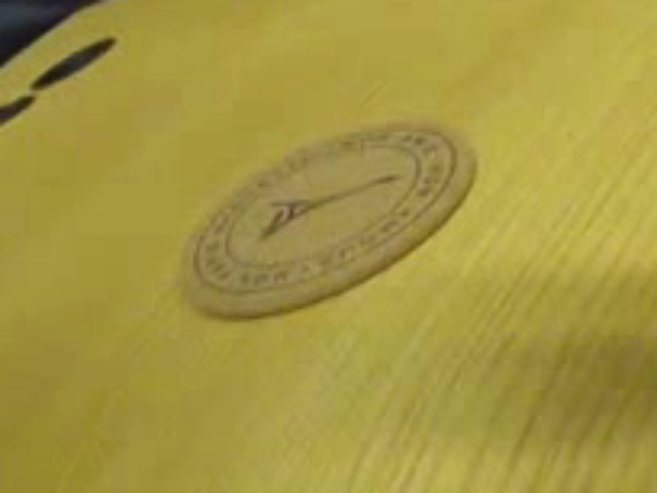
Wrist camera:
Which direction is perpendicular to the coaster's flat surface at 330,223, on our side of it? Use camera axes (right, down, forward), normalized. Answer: [-0.40, -0.75, -0.52]
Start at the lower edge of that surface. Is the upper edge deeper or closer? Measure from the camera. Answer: deeper
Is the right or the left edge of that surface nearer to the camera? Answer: right
